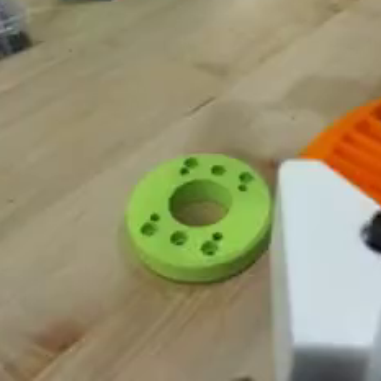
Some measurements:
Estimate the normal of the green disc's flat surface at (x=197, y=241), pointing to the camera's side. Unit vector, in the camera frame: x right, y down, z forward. (-0.08, -0.67, -0.74)
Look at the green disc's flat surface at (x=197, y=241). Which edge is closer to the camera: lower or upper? the lower edge
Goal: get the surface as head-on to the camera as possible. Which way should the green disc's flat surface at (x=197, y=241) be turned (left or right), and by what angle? turn it right by 5°
